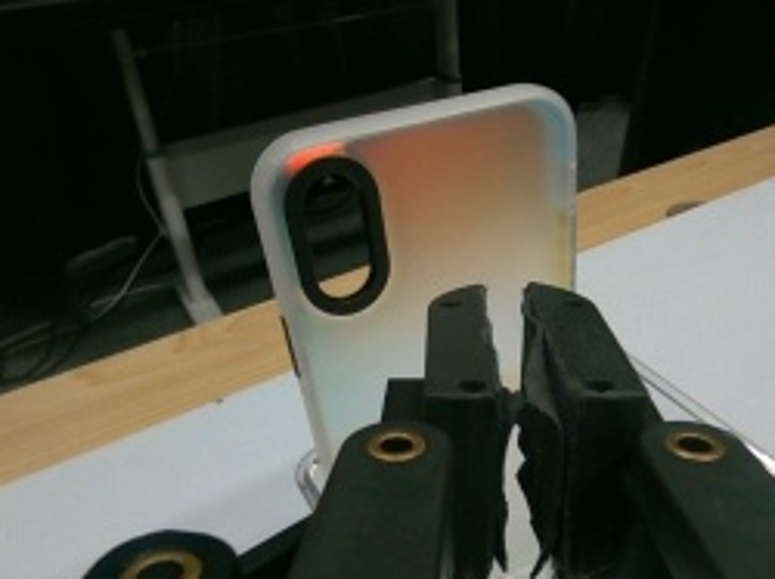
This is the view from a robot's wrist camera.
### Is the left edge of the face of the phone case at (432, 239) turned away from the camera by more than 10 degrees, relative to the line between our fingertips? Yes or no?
No

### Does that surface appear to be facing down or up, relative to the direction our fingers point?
Down

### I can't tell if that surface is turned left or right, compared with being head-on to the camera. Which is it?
Right

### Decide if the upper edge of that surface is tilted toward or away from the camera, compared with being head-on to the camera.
Toward

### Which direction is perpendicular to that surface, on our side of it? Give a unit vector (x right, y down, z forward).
(0.43, 0.34, -0.84)

